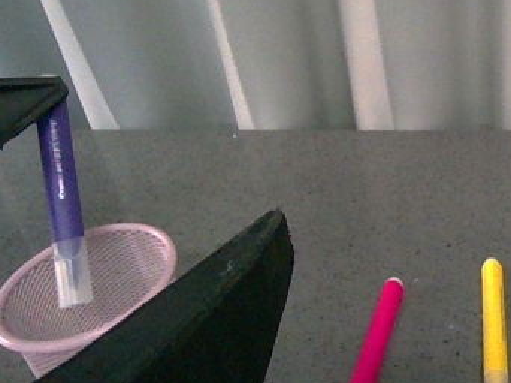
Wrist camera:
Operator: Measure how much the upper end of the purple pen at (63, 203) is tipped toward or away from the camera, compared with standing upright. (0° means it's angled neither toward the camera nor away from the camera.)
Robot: away from the camera by 8 degrees
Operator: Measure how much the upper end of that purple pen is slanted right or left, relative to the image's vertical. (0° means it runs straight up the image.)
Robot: left by 7 degrees
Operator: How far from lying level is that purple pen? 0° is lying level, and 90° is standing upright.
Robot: 74 degrees
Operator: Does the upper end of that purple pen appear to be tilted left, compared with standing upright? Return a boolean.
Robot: false
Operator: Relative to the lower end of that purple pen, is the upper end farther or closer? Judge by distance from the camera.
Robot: closer
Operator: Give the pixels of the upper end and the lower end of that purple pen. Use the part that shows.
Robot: (51, 103) and (76, 304)
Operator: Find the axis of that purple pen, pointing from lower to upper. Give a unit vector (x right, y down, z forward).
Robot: [-0.05, -0.92, -0.39]
